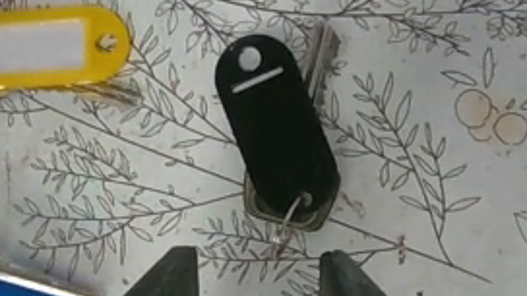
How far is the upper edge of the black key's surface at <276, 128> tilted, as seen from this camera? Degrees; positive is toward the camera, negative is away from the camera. -6
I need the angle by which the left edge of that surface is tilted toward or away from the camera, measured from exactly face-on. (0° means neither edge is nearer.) Away by 12°
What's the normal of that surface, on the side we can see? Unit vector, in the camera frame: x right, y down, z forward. (-0.23, -0.08, -0.97)
